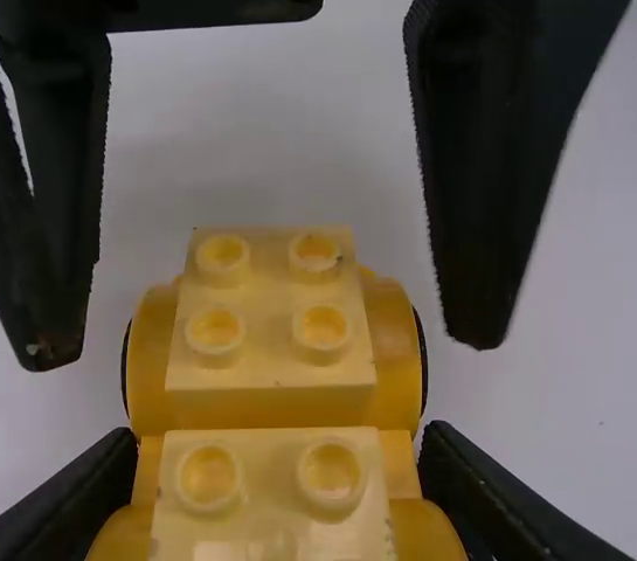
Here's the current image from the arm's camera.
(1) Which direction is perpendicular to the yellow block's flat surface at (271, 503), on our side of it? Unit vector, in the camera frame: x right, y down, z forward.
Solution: (0.04, -0.61, -0.79)
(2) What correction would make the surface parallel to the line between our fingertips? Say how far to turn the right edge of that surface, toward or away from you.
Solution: turn it 1° away from me
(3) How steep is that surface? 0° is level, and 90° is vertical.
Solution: 0°
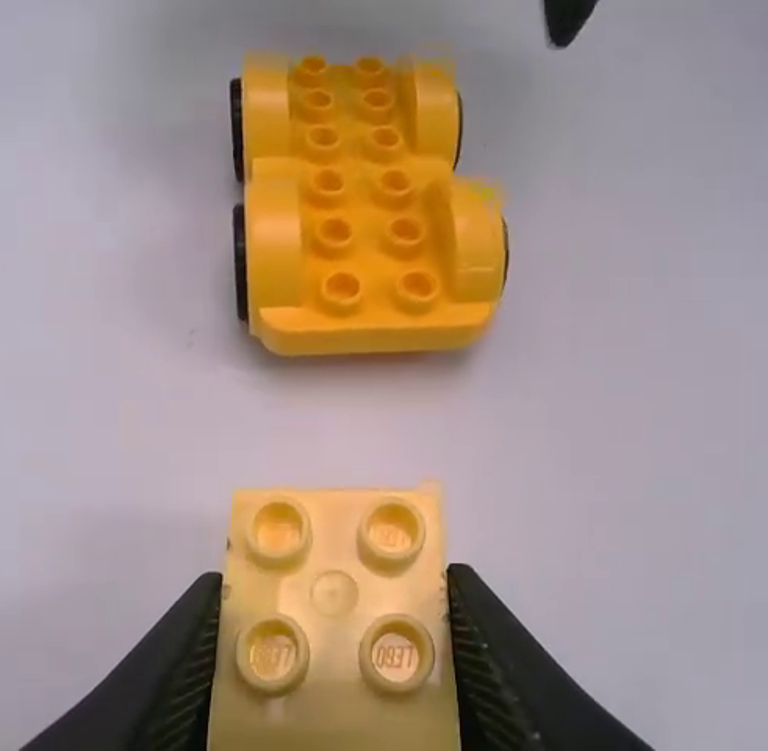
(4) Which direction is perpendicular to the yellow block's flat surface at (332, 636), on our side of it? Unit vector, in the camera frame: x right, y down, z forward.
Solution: (0.11, -0.54, -0.84)
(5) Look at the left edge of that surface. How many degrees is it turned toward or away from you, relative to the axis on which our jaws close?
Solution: 3° toward me
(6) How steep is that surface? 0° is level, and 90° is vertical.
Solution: 3°
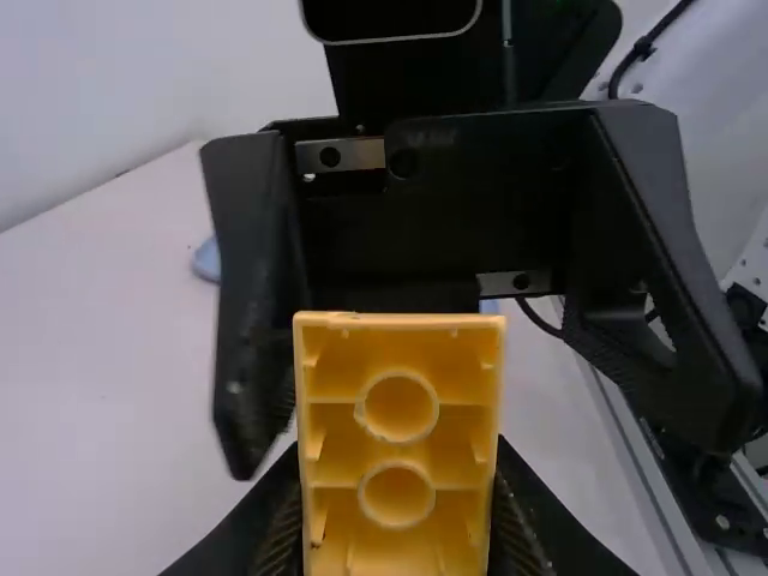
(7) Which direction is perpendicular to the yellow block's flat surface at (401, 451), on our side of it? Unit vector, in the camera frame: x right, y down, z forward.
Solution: (-0.05, 0.12, -0.99)
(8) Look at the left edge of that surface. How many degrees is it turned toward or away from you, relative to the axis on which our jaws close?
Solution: 1° away from me
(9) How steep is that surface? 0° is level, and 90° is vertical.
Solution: 69°
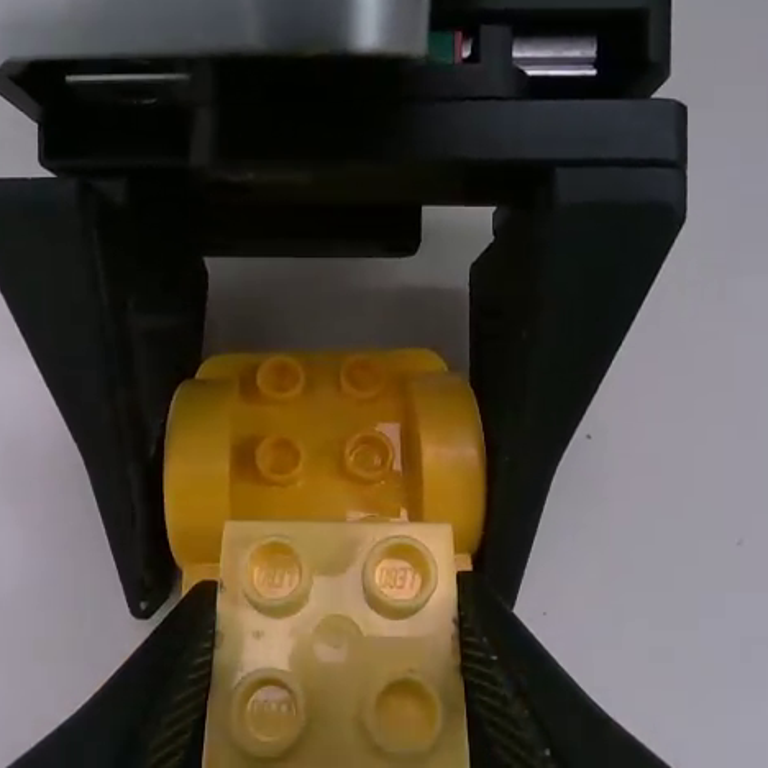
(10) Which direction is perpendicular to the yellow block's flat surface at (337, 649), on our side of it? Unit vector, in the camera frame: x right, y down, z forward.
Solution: (0.05, -0.39, -0.92)
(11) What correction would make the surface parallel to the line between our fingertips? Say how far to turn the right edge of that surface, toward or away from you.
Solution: turn it 1° away from me
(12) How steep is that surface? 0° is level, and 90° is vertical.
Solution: 5°
